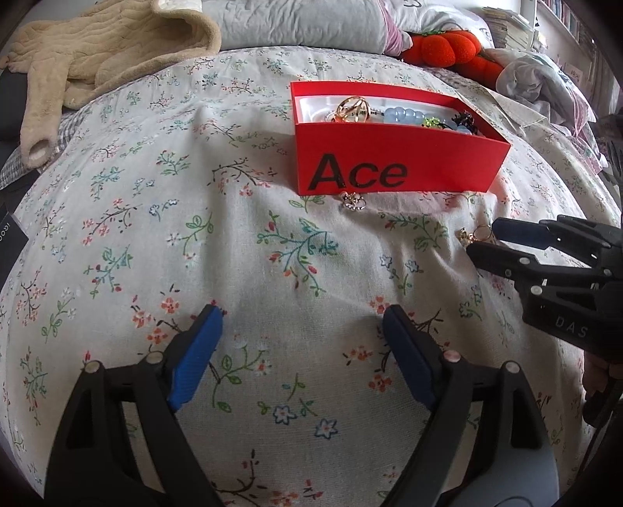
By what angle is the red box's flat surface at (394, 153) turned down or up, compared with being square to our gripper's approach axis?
39° down
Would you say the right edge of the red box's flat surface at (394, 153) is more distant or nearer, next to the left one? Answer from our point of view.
more distant
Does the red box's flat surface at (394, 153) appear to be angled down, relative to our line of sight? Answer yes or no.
yes
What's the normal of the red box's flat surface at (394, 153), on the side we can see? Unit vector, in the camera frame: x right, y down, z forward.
[0.09, 0.83, -0.55]
